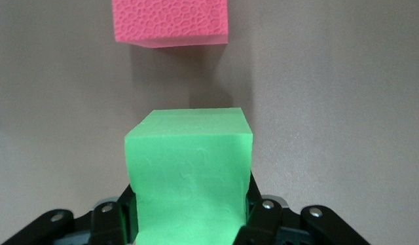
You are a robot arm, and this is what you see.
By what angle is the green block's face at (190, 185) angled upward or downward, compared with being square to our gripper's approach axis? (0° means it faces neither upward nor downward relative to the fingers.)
Down by 1 deg
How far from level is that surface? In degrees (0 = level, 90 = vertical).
3 deg
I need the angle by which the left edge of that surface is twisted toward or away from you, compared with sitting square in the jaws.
Away by 1 deg
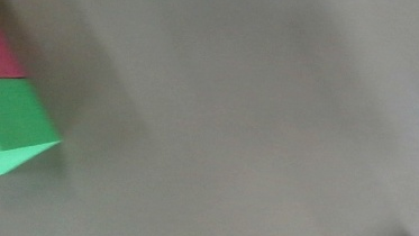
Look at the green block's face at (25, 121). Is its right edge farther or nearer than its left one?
Farther
